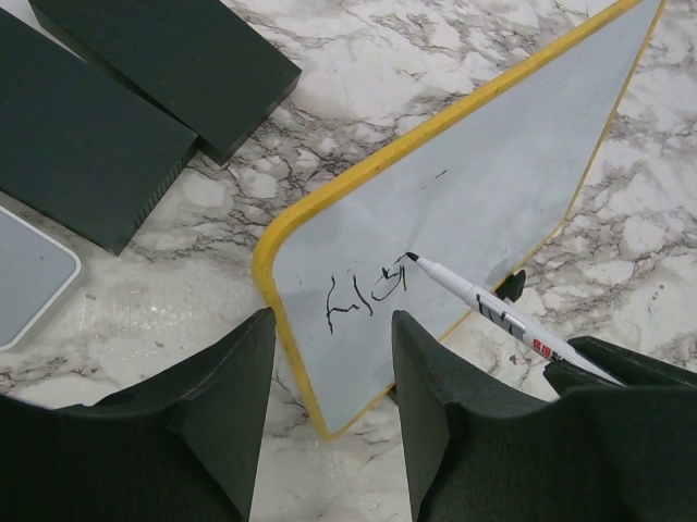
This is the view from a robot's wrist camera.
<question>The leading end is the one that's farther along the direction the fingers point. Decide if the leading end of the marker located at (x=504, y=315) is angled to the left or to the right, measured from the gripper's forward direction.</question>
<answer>To the left</answer>
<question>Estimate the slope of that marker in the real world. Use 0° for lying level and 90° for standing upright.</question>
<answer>34 degrees</answer>
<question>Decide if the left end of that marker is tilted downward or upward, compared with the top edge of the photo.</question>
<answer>Upward</answer>
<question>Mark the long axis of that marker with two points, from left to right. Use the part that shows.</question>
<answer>(x=406, y=253) and (x=620, y=389)</answer>
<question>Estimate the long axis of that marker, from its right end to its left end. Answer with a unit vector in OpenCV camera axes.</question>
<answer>(-0.73, -0.51, 0.46)</answer>
